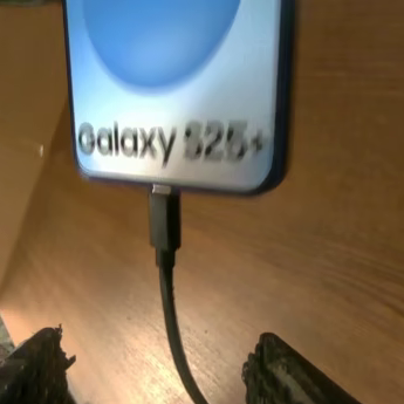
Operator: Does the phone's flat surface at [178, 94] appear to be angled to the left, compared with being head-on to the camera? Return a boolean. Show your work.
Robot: Normal (right, down, forward): x=-0.51, y=0.16, z=-0.85
Result: true
